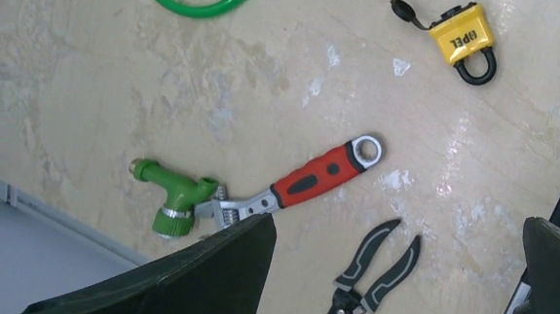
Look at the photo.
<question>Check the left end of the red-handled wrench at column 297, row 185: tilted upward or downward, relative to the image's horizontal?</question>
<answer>down</answer>
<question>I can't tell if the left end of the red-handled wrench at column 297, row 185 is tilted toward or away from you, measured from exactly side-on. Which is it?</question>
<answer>away</answer>
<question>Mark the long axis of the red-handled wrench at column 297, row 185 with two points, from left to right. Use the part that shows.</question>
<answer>column 201, row 227 and column 382, row 147</answer>
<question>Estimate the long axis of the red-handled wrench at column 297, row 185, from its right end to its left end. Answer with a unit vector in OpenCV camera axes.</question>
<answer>[-0.72, 0.36, 0.59]</answer>
